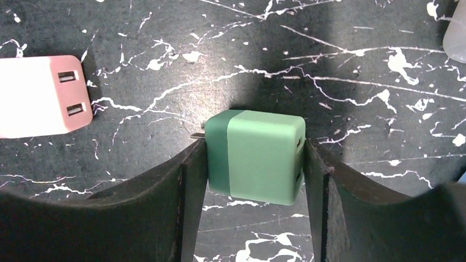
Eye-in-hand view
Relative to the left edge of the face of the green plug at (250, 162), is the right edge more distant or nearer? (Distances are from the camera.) nearer
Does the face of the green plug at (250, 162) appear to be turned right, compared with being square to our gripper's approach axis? no
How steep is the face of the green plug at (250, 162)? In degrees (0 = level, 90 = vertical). 7 degrees
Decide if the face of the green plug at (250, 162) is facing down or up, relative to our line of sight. down
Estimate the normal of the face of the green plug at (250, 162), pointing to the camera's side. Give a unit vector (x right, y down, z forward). x=-0.33, y=0.31, z=-0.89
